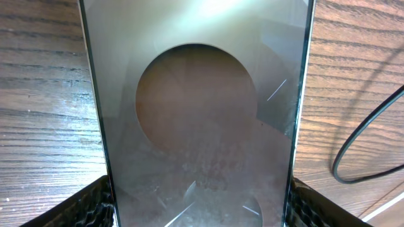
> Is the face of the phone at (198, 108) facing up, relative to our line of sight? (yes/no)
No
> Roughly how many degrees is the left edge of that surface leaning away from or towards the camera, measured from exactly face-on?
Away from the camera by 3°
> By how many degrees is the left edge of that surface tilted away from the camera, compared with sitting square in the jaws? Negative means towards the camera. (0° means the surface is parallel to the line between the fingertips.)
1
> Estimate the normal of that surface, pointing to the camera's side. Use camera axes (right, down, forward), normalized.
[-0.03, 0.33, -0.94]
